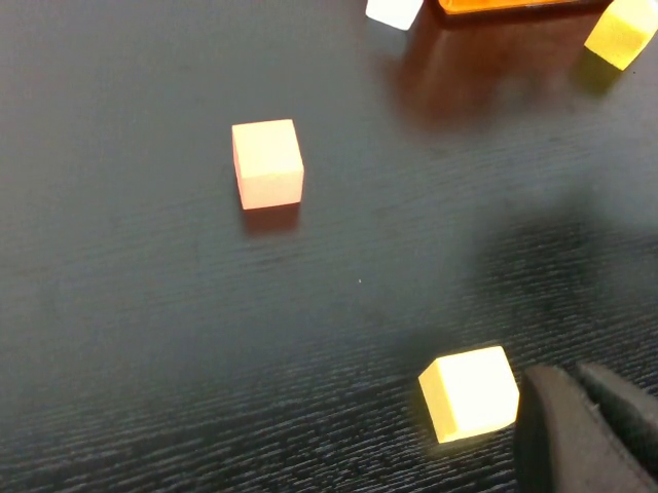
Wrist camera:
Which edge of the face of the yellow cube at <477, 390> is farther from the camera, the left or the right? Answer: Right.
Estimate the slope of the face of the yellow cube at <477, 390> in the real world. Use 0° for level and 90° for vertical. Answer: 3°.
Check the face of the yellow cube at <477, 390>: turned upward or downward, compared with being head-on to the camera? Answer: Up.
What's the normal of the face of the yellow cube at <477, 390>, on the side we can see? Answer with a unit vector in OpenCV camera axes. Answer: [0.12, -0.44, -0.89]
